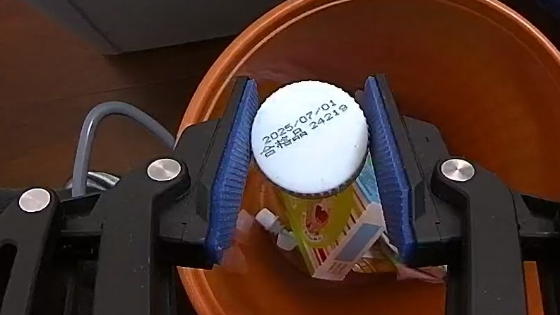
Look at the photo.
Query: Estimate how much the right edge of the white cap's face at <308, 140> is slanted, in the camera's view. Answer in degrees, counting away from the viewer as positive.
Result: -5
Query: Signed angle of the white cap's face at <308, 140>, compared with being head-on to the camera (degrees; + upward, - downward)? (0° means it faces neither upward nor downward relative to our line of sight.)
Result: 16
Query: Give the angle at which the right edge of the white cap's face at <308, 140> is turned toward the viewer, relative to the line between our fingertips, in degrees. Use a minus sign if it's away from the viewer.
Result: 5
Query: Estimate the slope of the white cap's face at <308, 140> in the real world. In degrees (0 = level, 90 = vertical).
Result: 10°
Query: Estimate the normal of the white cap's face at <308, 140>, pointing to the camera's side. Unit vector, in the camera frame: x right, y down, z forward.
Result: (-0.14, -0.23, -0.96)
